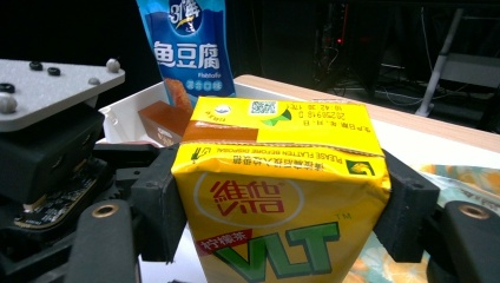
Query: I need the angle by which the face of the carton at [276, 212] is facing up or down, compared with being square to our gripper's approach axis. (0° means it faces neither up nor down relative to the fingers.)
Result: down by 22 deg
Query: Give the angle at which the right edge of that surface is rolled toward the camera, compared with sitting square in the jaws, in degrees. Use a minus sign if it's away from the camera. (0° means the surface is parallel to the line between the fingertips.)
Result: 3
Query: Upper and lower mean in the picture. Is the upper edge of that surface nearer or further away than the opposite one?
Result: nearer
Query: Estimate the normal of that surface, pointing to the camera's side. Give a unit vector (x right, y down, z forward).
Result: [-0.05, 0.65, -0.76]
